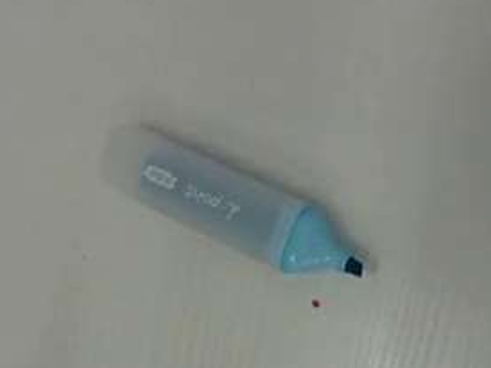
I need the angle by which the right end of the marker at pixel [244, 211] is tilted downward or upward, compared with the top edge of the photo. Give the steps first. Ends: right [366, 268]; left [107, 147]
Result: downward by 25 deg
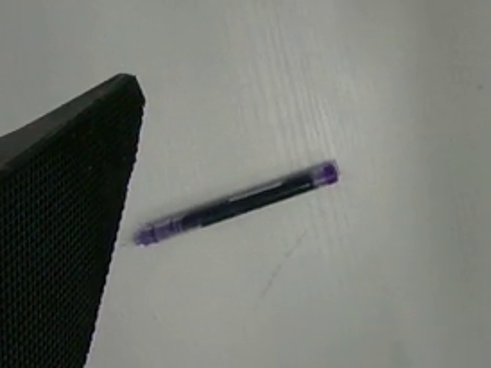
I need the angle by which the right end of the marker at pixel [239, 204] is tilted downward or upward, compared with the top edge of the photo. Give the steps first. Ends: right [338, 170]; left [134, 239]
Result: upward by 19 deg
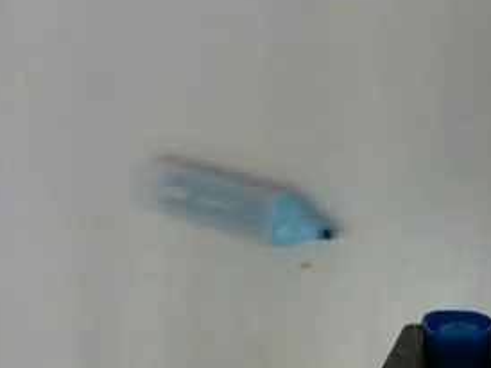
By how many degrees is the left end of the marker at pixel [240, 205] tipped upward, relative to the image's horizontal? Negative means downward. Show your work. Ends: left [138, 173]; right [334, 234]
Result: 17
